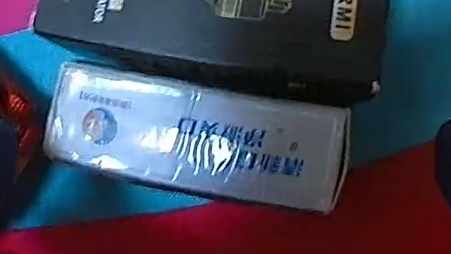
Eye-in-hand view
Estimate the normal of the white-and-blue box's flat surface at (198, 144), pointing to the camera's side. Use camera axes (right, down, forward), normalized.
(-0.15, 0.01, -0.99)
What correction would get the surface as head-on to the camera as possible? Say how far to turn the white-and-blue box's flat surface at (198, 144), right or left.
Turn it 12° right.
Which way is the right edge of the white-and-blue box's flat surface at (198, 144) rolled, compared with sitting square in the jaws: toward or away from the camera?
Toward the camera.
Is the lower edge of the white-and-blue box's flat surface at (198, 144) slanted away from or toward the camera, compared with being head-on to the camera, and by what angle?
3° away from the camera.
